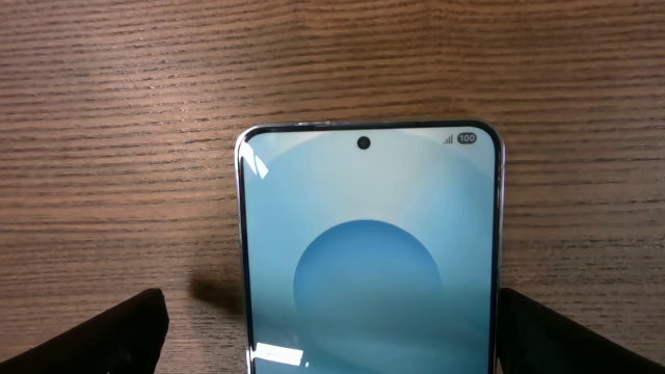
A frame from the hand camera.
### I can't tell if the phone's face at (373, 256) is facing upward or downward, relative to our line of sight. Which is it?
down

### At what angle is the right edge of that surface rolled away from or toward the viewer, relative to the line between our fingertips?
toward by 5°

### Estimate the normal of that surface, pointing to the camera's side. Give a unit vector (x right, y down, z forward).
x=-0.10, y=0.13, z=-0.99

